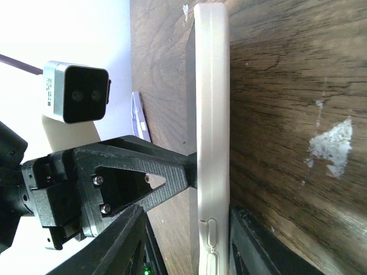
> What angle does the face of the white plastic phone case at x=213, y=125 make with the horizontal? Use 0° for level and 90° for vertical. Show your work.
Normal (right, down, forward): (0.00, 0.11, -0.99)
Up: (-0.94, 0.07, -0.34)
Result: 70°.
